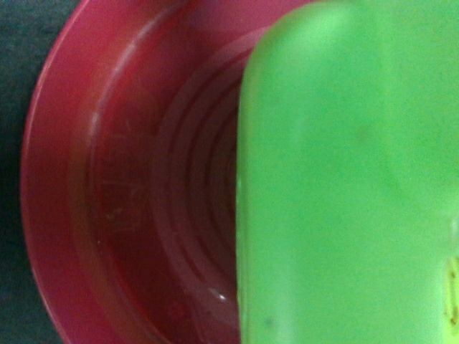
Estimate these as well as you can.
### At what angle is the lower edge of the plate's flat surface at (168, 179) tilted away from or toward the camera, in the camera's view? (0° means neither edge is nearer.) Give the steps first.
Normal (right, down, forward): (0.05, 0.01, -1.00)
Result: Away from the camera by 2 degrees.

